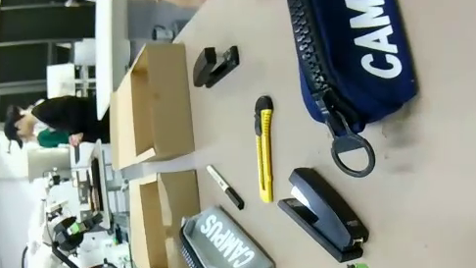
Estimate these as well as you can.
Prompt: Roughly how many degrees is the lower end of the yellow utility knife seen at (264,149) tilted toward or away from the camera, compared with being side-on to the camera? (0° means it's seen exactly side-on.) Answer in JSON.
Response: {"direction": "away", "degrees": 6}

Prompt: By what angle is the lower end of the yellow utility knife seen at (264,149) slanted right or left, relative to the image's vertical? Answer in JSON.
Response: {"direction": "right", "degrees": 3}

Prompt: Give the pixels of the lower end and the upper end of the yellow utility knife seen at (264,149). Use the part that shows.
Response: (266,201) and (261,96)

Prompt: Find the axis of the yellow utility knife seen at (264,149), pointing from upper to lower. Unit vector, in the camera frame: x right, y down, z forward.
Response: (0.05, 1.00, 0.05)

